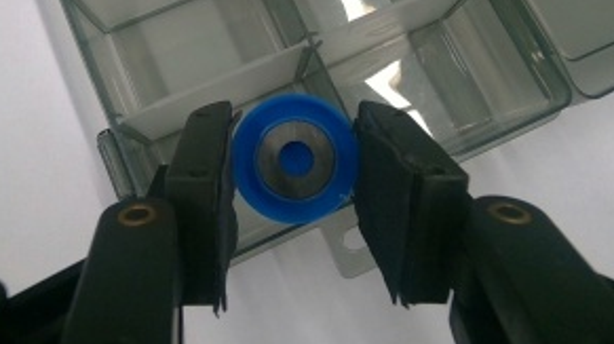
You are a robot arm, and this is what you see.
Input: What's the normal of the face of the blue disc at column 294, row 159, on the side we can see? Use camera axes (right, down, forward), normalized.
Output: (0.07, 0.21, -0.98)
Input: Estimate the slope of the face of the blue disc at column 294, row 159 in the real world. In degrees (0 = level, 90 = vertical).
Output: 16 degrees.
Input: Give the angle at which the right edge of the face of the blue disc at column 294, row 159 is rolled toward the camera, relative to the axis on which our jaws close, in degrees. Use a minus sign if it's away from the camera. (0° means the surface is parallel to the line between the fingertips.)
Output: 3
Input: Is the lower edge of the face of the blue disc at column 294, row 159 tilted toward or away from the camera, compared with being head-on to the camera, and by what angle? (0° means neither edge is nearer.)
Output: 10 degrees away.
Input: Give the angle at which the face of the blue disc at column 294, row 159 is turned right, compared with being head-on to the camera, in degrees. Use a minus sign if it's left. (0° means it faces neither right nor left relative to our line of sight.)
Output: 3
